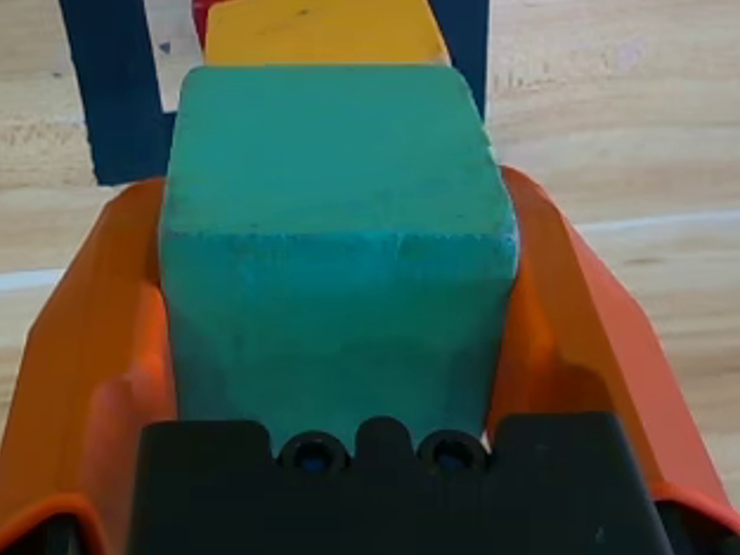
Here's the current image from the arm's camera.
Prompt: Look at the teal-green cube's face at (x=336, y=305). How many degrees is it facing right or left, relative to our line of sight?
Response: Right by 3 degrees

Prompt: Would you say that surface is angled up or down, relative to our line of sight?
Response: Down

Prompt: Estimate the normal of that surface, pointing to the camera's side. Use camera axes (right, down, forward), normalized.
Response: [0.08, 0.56, -0.83]

